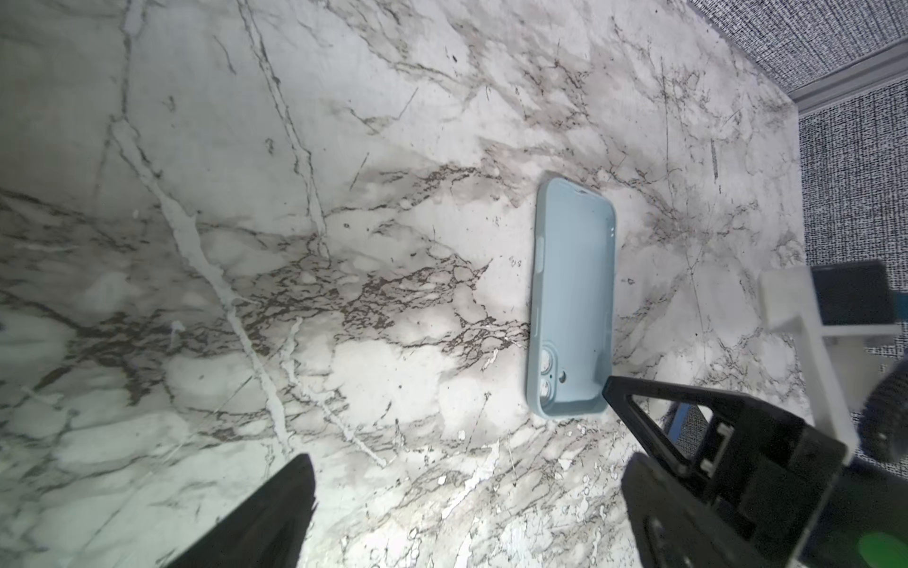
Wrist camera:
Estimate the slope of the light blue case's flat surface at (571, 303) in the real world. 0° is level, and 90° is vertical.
0°.

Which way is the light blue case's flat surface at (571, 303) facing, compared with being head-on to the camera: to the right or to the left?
Right.

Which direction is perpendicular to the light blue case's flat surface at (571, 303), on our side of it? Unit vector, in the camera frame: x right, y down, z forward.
x=0.46, y=-0.07, z=-0.88

